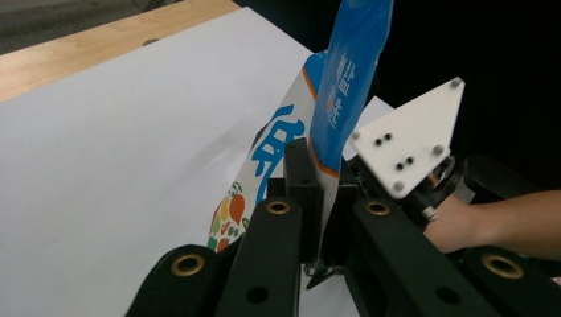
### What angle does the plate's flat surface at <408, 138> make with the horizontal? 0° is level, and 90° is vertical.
35°.

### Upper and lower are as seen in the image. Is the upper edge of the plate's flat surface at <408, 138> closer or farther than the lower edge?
Farther.

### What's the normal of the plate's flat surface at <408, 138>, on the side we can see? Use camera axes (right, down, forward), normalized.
(-0.24, -0.47, -0.85)

